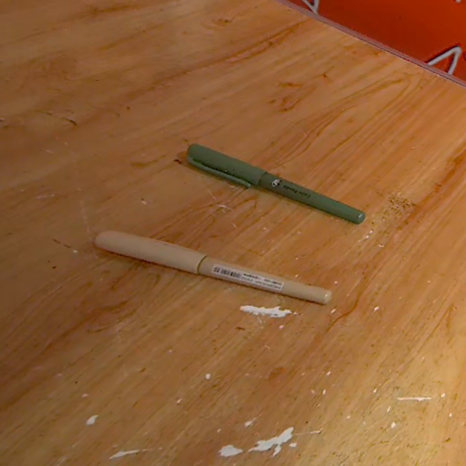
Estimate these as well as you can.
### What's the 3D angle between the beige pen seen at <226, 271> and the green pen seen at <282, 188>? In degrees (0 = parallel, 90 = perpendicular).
5 deg

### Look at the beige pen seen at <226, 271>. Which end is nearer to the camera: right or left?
the right end

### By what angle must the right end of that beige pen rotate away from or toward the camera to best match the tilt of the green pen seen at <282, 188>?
turn it toward the camera by 3 deg

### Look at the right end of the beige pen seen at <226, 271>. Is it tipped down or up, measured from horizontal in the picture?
down

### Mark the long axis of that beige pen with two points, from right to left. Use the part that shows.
<330, 299> and <97, 236>

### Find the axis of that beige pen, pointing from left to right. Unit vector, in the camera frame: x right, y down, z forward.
x=0.88, y=0.33, z=-0.35

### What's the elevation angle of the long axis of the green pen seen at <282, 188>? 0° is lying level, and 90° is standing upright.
1 deg

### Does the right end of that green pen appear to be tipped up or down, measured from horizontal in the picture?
down

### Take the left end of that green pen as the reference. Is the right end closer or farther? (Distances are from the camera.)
closer

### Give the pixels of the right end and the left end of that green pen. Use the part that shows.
<364, 218> and <185, 152>

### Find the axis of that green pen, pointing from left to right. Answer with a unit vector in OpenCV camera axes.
x=0.84, y=0.37, z=-0.40

